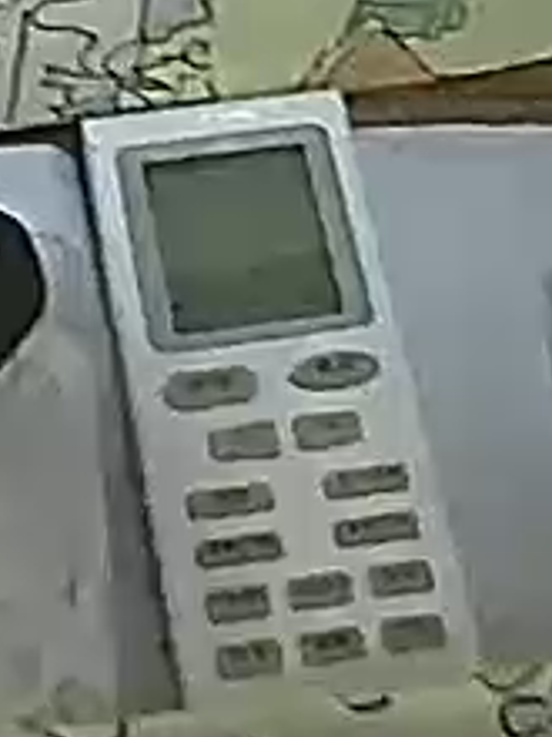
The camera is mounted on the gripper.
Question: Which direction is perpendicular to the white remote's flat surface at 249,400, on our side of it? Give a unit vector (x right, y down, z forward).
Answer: x=0.05, y=-0.52, z=-0.85

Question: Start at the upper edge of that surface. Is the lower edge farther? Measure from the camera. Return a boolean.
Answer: false

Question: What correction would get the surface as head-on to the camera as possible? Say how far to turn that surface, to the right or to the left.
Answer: turn it 3 degrees left

